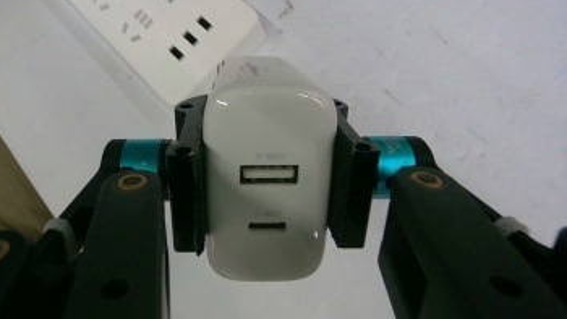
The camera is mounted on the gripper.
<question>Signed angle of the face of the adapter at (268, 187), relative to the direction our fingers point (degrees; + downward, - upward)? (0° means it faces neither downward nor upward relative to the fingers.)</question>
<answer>-2</answer>
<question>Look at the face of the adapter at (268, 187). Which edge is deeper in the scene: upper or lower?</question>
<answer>the lower edge</answer>
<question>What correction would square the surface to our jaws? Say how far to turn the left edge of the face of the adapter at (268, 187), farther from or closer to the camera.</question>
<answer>turn it 1 degree closer to the camera</answer>
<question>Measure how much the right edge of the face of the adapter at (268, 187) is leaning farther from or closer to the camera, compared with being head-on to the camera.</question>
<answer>7 degrees farther from the camera</answer>
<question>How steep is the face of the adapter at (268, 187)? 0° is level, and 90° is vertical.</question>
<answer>31 degrees</answer>
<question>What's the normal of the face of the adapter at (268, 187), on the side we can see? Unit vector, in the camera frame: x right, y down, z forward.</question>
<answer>x=0.15, y=0.37, z=-0.92</answer>
